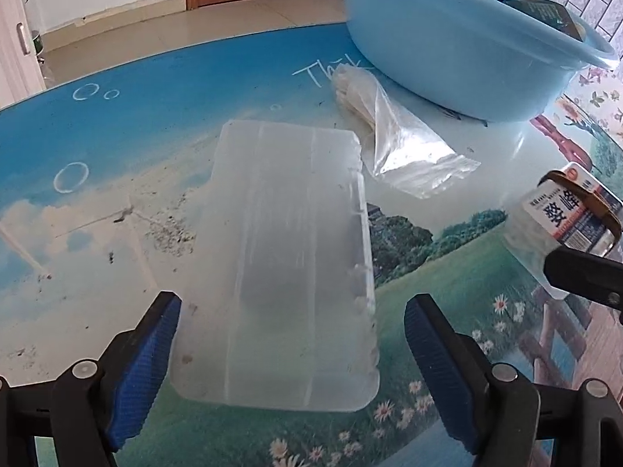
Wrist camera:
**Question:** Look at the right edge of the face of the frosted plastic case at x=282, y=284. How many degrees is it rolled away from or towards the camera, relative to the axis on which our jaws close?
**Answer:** 4 degrees away

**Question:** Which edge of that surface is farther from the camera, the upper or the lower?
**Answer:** upper

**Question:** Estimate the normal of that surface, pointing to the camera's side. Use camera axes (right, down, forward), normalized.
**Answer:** [0.12, -0.53, -0.84]

